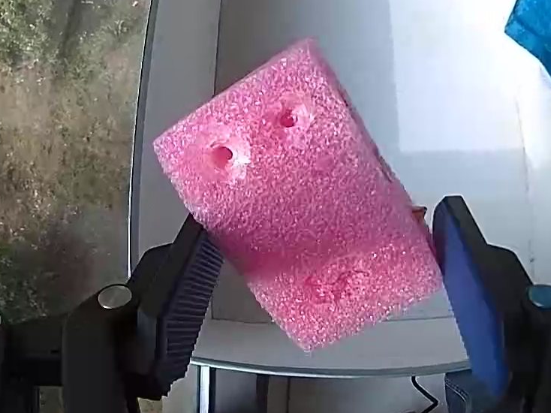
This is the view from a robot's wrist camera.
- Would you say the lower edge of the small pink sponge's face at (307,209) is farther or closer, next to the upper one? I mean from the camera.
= Farther.
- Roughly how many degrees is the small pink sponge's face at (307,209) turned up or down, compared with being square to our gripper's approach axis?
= 7 degrees up.
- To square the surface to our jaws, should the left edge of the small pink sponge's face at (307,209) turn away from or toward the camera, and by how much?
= Turn it 1 degree away from the camera.
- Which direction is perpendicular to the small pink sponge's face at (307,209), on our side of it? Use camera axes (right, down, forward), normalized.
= x=-0.09, y=0.38, z=-0.92
